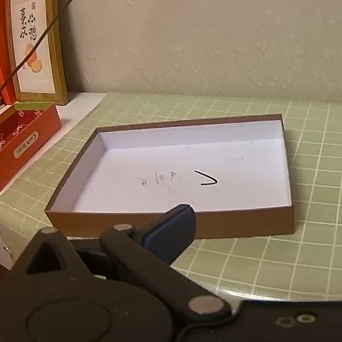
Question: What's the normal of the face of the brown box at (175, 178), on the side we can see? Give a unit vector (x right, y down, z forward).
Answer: x=-0.23, y=-0.78, z=-0.59

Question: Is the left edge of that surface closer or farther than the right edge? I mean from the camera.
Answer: Farther.

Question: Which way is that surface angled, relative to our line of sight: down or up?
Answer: Up.

